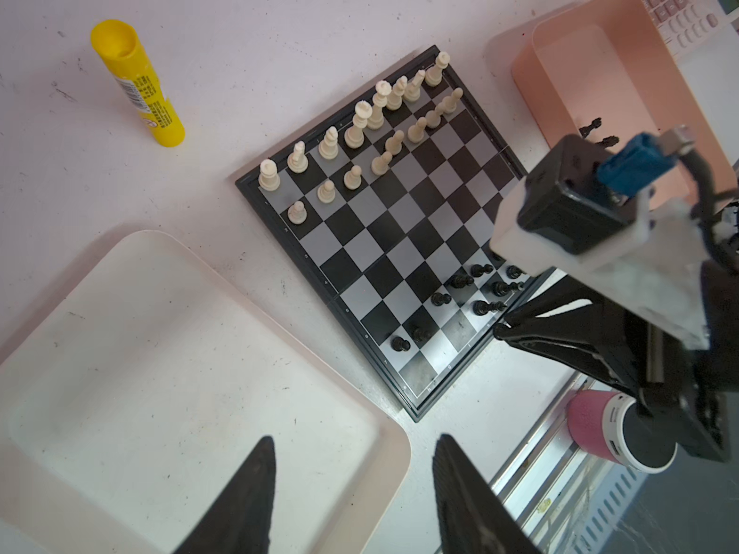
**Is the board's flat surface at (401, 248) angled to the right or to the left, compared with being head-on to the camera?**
To the right.

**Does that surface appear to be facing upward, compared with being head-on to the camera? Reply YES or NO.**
YES

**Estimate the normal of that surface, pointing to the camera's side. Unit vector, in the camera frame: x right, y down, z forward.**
[0.27, -0.13, -0.95]

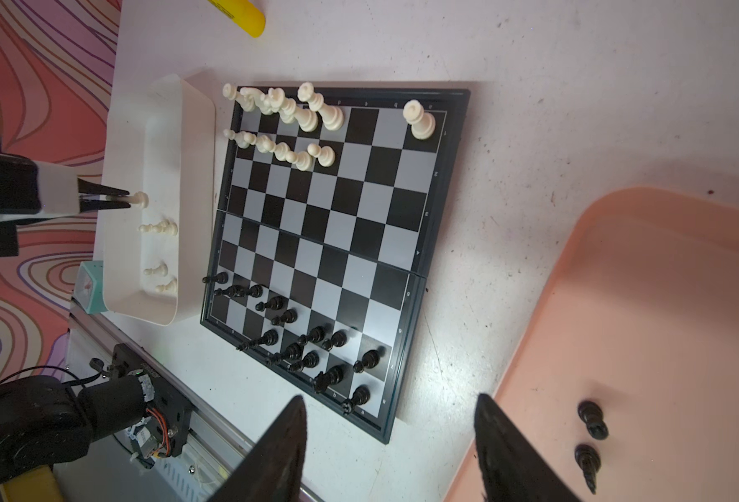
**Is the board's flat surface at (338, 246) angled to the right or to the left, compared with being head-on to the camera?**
To the left.

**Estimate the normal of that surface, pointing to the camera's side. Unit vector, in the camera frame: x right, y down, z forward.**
[-0.51, -0.01, -0.86]

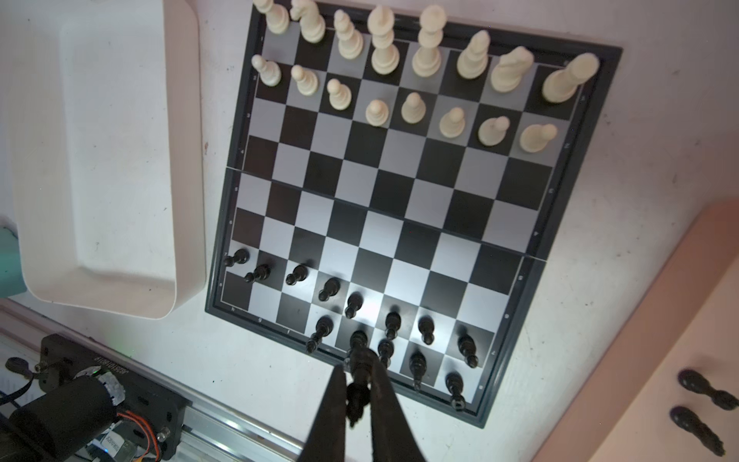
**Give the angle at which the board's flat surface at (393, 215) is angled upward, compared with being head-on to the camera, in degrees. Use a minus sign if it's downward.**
-3

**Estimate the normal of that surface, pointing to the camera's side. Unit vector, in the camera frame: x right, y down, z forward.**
[-0.17, 0.11, -0.98]

